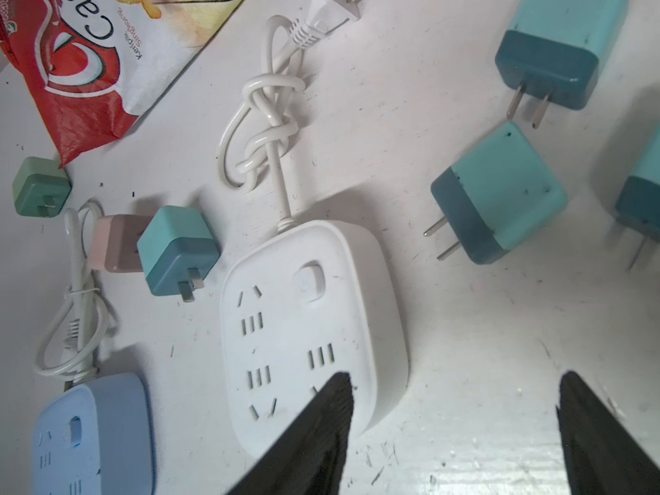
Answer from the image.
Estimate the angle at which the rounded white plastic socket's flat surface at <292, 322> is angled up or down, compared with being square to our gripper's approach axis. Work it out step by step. Normal (right, down, forward): x=-0.69, y=-0.03, z=-0.72
Fingers: x=0.30, y=-0.55, z=0.78
Result: Up by 35°
